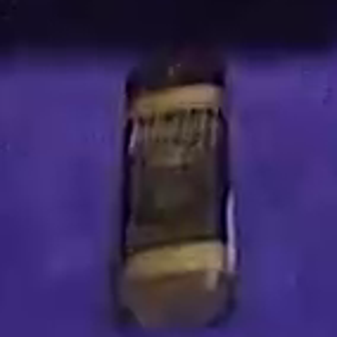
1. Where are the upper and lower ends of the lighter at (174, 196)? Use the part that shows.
(177, 64) and (172, 329)
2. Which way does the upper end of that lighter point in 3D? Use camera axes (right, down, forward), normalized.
x=0.01, y=-0.59, z=0.81
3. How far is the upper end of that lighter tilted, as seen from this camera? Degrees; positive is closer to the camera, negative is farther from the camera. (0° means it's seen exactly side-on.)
-53
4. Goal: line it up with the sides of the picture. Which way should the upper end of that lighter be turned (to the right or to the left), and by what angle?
turn it 1° left
